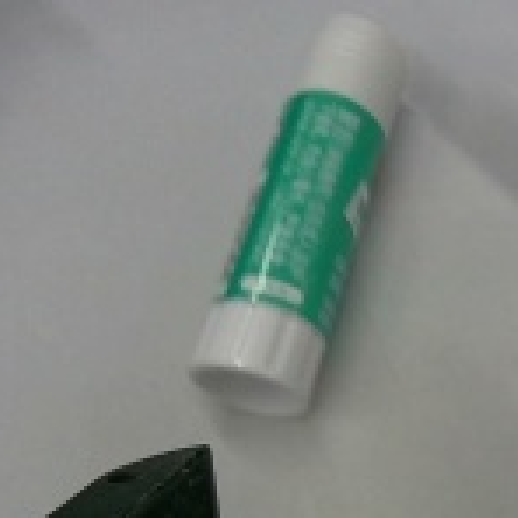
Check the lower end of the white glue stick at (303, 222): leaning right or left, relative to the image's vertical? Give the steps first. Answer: Ends: lower (239, 408); upper (372, 22)
Result: left
